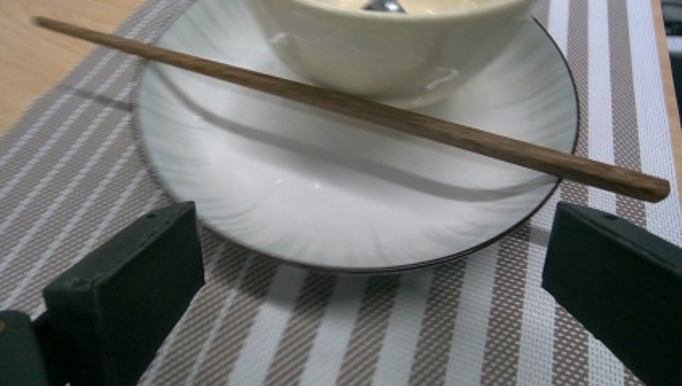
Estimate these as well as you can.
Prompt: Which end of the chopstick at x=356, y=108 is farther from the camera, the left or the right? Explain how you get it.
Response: Ends: right x=668, y=193; left x=34, y=21
Axis, left to right (right, down, forward): [0.94, 0.30, -0.18]
Result: the left end

